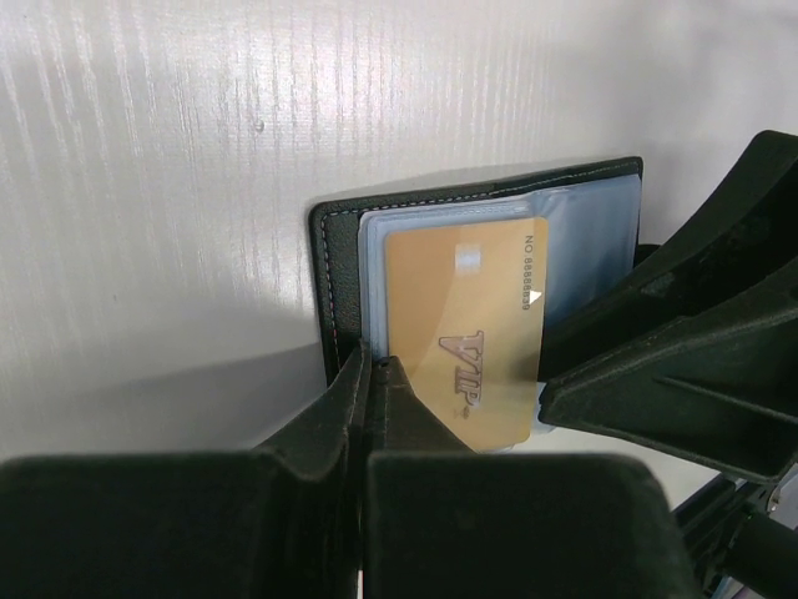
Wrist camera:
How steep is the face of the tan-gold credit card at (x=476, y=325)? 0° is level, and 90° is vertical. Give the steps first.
Normal (right, down, forward): x=0.31, y=0.30, z=-0.90
Up: x=0.57, y=0.25, z=-0.79
Result: 16 degrees

